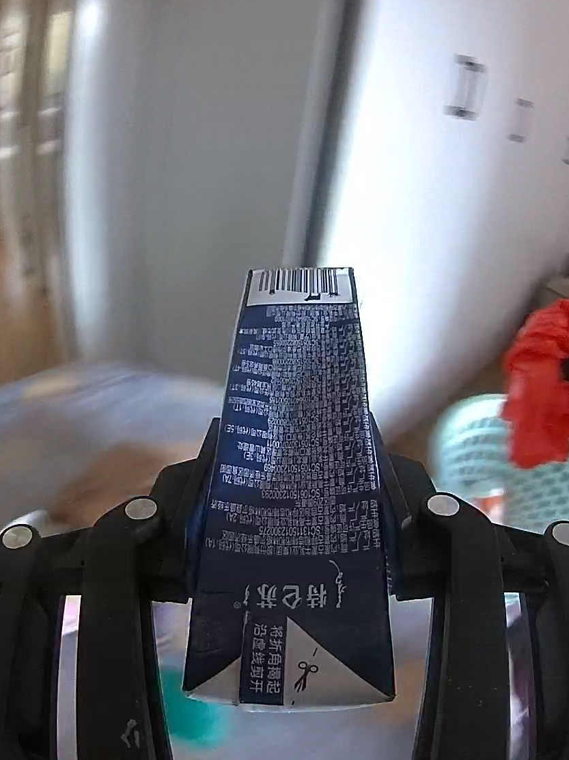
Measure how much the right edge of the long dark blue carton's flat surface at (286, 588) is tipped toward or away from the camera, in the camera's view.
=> 2° toward.
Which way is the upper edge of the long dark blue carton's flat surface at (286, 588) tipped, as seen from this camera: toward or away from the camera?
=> Away.
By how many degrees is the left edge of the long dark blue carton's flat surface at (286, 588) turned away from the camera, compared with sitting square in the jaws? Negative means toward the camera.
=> 2
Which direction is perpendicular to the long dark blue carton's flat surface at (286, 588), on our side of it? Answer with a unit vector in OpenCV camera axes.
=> (-0.03, -0.72, -0.70)
